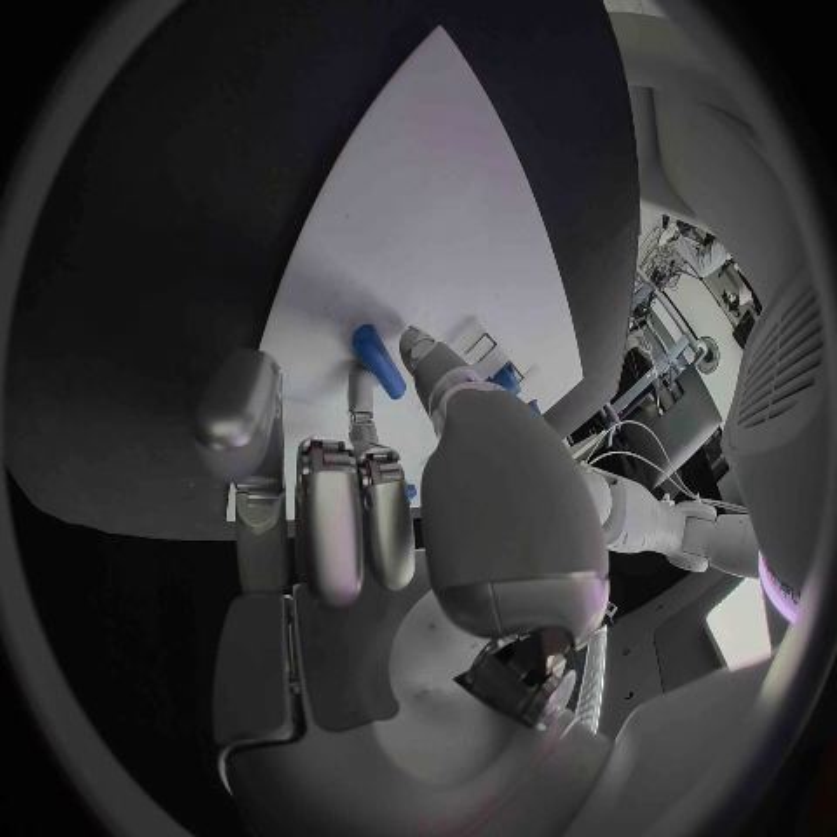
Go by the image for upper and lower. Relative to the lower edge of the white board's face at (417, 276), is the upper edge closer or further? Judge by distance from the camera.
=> Closer
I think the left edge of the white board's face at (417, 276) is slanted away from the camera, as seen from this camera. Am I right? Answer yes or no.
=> No
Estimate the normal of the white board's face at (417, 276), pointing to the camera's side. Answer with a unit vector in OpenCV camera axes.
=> (0.35, 0.81, -0.48)
